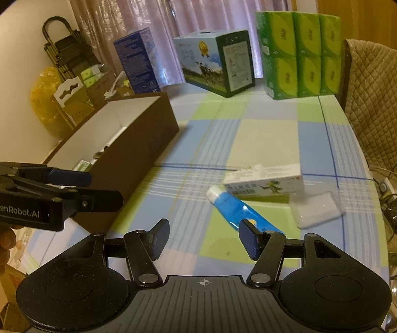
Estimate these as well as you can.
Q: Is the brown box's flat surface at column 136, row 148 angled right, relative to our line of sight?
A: Yes
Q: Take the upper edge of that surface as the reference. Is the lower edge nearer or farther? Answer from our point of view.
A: Farther
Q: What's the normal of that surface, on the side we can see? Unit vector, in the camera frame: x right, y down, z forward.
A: (0.88, 0.17, -0.44)
